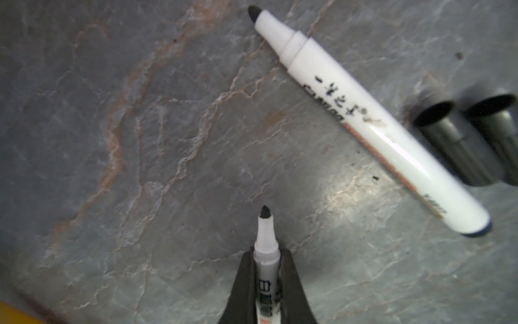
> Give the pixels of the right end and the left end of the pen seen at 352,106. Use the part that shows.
486,232 and 248,8
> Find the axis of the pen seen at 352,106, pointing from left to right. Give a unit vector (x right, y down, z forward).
[0.77, 0.64, 0.05]
